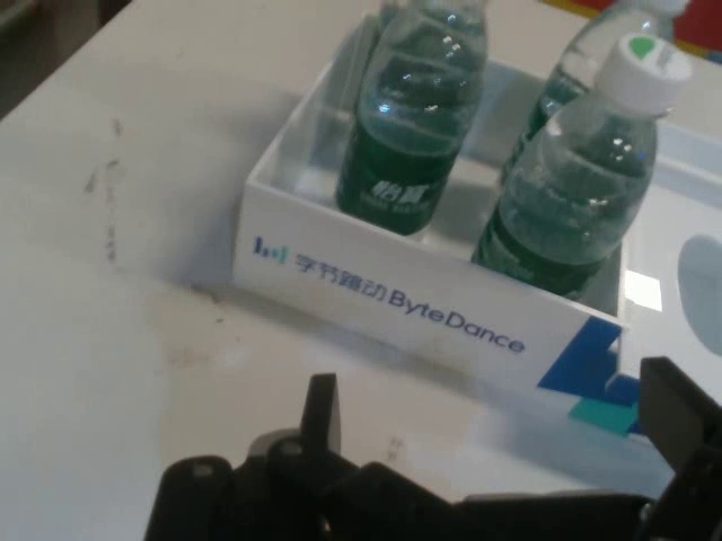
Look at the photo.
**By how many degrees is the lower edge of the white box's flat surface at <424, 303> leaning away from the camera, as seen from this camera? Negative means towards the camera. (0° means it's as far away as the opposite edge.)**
46

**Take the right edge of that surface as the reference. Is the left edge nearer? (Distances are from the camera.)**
no

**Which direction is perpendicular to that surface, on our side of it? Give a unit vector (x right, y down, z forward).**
x=-0.28, y=0.67, z=-0.69

